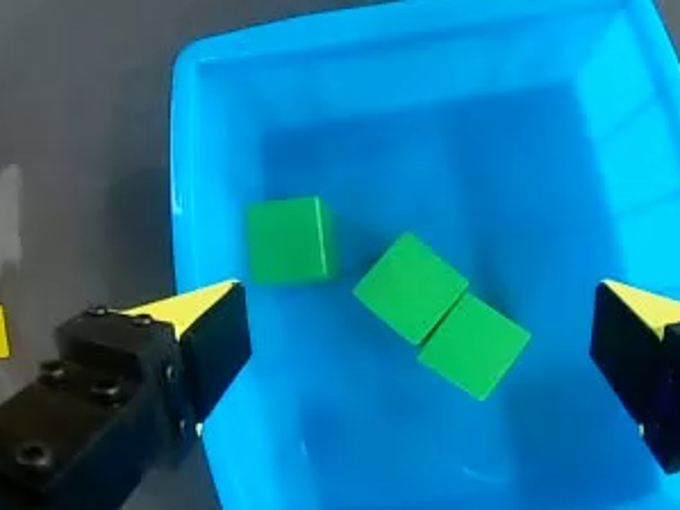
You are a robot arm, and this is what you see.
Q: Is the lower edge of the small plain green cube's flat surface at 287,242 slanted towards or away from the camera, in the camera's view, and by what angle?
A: 1 deg away
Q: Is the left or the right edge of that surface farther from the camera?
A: Left
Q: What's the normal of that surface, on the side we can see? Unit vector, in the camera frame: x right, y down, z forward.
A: (-0.20, 0.05, -0.98)
